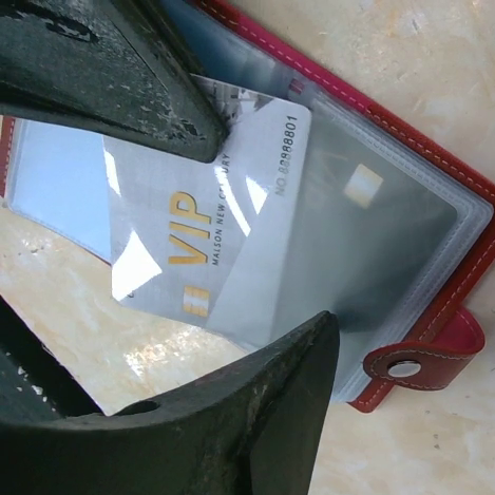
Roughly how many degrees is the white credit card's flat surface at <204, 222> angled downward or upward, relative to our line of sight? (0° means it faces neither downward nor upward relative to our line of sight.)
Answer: Downward by 28°.
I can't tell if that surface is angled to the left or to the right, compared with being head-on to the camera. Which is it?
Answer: To the left.
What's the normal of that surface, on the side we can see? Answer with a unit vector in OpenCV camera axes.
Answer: (-0.38, 0.46, -0.81)
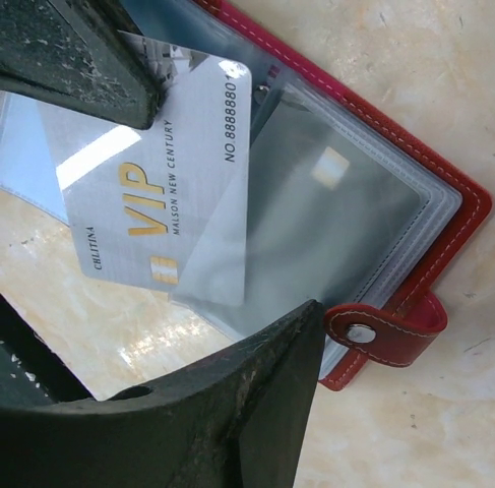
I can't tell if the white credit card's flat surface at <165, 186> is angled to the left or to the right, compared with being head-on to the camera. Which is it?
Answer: To the left.
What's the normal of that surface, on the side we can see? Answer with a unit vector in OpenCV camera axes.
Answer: (-0.33, 0.59, -0.74)
